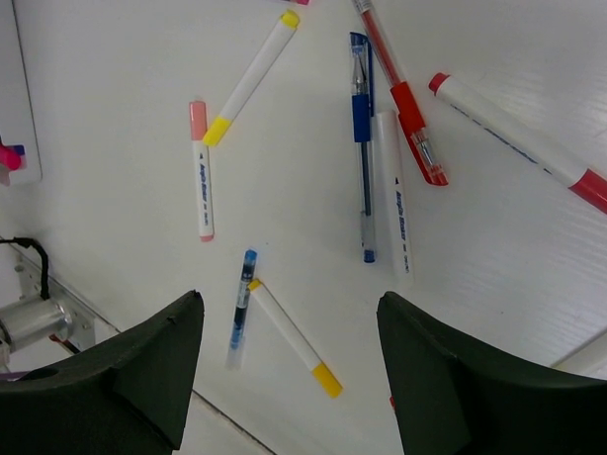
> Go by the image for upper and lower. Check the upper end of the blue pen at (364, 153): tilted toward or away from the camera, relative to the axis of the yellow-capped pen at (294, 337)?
toward
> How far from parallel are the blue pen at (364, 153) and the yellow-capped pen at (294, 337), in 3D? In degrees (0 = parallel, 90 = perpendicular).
42°
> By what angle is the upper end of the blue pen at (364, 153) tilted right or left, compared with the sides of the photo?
left by 2°
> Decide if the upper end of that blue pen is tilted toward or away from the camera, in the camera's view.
toward
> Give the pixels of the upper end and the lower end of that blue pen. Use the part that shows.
(360, 31) and (368, 262)
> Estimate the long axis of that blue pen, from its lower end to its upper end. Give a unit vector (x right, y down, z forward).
(-0.09, -0.95, -0.31)
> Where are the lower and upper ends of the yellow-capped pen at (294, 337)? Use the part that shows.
(338, 395) and (252, 282)
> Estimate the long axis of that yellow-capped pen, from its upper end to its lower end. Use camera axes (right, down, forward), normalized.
(0.62, 0.77, -0.15)
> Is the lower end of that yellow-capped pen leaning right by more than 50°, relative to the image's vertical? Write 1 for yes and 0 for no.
0
